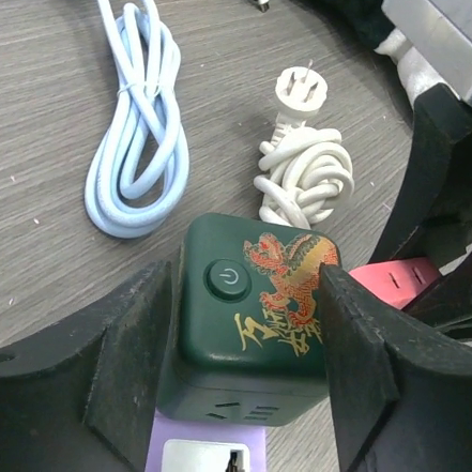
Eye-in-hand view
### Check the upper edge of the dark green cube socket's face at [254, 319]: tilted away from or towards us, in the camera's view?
away

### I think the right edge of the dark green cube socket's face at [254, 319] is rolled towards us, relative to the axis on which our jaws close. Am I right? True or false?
false

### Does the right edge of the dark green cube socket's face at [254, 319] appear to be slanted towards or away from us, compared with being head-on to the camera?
away

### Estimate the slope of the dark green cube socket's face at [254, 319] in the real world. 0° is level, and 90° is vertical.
7°

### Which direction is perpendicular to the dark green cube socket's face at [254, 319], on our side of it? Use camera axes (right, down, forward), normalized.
(0.25, -0.52, -0.82)

